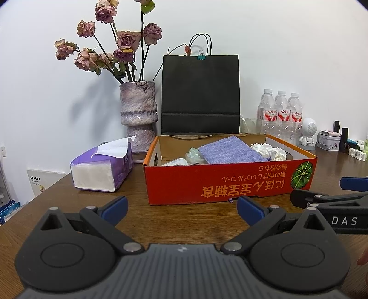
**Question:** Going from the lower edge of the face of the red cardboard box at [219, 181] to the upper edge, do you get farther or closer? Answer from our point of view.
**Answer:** closer

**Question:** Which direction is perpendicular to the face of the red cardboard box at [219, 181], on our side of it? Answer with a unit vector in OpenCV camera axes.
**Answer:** [0.06, 0.31, -0.95]

